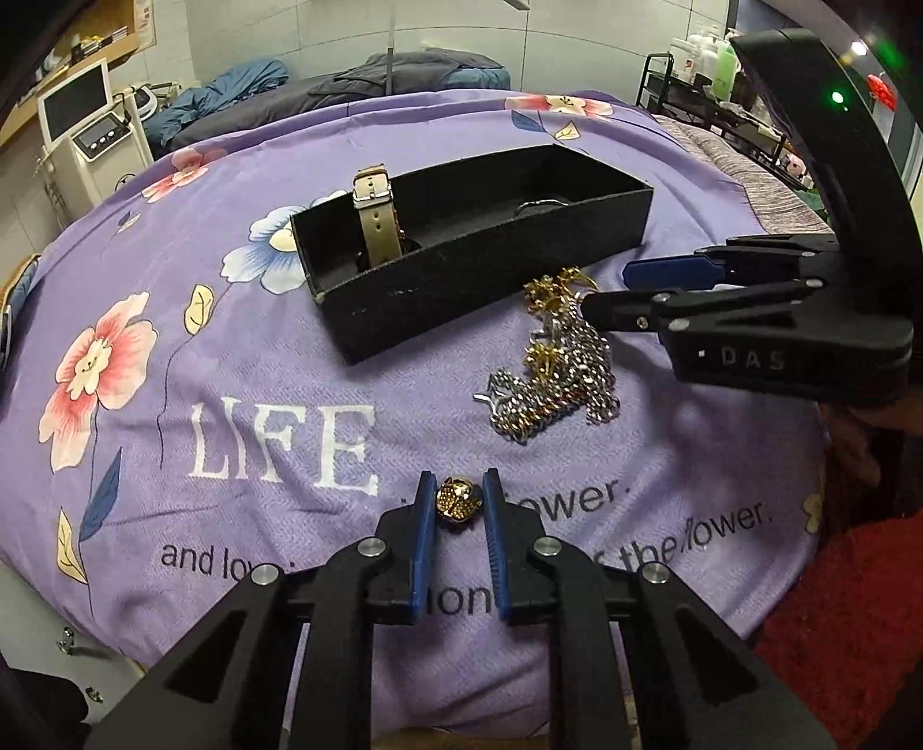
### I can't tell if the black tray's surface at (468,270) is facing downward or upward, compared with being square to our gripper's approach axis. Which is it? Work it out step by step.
Normal (right, down, forward): [0.49, 0.67, -0.57]
Fingers: [-0.01, -0.22, 0.98]
Result: Down.

